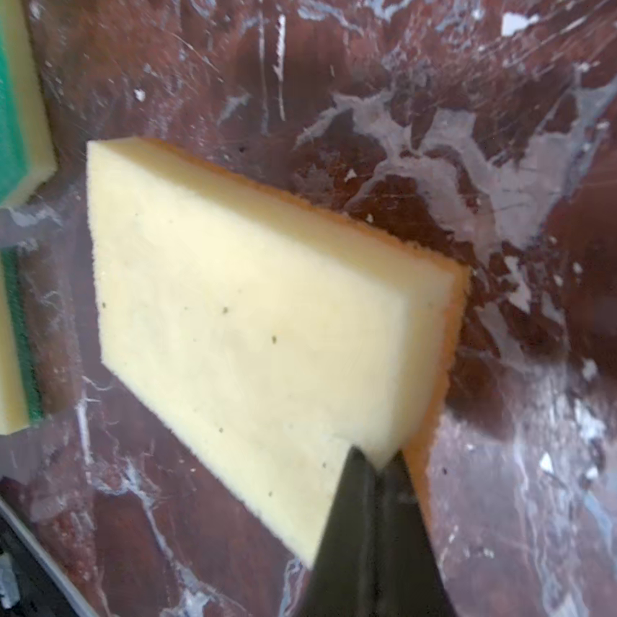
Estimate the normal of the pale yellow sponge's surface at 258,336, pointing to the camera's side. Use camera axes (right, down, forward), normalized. x=-0.70, y=0.30, z=-0.65
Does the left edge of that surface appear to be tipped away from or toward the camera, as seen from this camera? away
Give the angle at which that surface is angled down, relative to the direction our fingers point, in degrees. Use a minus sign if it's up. -17
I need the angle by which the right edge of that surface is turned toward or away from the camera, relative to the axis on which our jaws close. 38° toward
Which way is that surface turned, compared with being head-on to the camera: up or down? down
